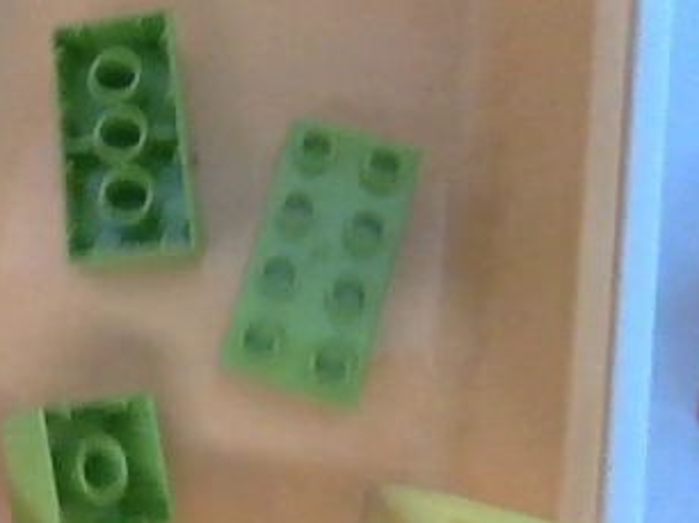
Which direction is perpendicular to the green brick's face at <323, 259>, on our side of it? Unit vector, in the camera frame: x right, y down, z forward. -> (0.18, -0.19, -0.96)
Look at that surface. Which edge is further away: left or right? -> the right edge
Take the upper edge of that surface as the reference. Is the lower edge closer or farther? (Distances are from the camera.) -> closer
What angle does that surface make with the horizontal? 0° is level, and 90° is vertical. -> 5°
